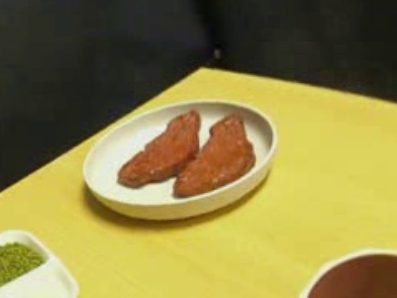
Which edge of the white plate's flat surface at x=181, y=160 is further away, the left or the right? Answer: The left edge.
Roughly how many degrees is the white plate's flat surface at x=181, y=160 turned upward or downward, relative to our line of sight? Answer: 59 deg upward.
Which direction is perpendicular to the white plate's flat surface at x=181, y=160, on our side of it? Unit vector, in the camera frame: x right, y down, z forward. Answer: [-0.23, -0.84, -0.49]
